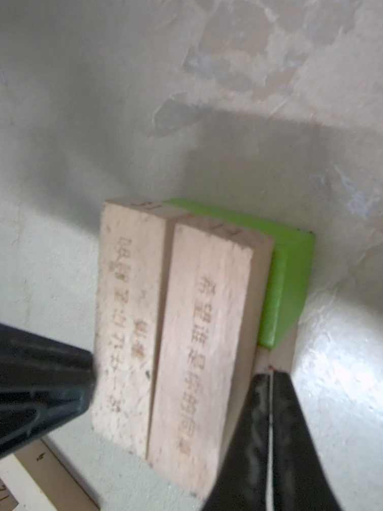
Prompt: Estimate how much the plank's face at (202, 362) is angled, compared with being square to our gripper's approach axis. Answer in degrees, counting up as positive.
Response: 20

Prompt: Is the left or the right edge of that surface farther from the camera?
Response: the left edge

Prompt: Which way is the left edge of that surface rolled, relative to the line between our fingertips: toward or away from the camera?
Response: away from the camera

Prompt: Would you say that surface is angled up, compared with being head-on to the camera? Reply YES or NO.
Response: NO

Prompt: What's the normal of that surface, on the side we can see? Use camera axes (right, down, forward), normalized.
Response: x=-0.57, y=0.23, z=-0.79

